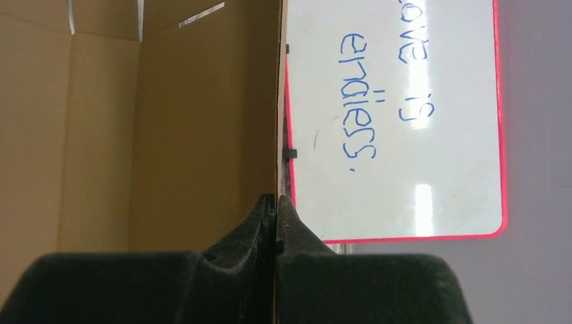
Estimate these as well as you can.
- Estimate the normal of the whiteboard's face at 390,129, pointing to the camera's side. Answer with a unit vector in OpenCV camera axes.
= [-0.11, 0.02, -0.99]
